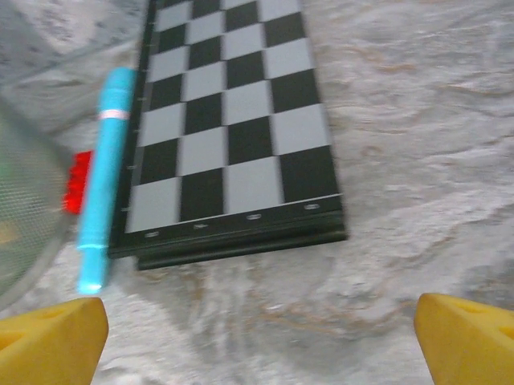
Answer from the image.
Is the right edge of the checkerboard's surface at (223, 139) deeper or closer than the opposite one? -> Closer
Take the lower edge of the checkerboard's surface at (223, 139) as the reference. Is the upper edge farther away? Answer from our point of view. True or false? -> True
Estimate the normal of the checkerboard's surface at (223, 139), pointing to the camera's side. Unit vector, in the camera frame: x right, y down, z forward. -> (-0.28, -0.43, -0.86)
